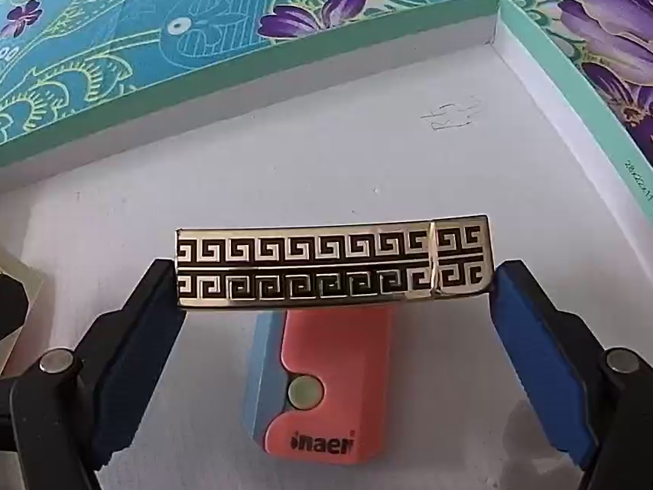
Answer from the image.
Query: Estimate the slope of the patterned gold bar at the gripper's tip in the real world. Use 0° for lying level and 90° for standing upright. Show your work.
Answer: Ends: left column 176, row 276; right column 492, row 251
Axis, right to left (right, down, forward): [-1.00, 0.08, -0.01]
Up: [-0.14, -0.40, -0.90]
Result: 7°
